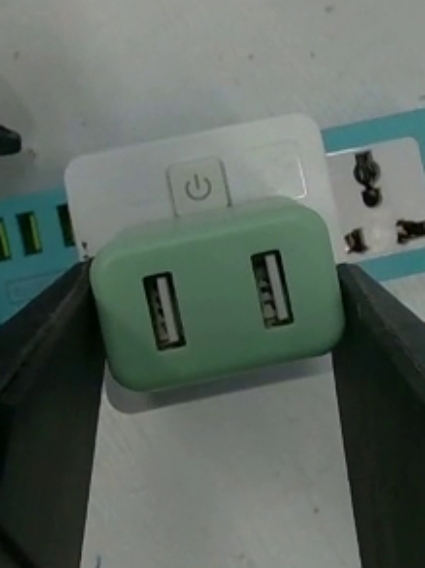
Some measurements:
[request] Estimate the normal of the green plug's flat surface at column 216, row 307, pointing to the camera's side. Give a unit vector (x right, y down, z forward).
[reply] (0.01, 0.11, -0.99)
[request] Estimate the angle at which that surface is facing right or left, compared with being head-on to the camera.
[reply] Right by 1 deg.
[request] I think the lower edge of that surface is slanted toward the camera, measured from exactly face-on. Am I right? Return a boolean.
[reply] False
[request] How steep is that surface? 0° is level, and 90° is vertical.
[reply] 1 deg.
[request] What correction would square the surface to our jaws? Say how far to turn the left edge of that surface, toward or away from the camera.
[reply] Turn it away from the camera by 2 deg.
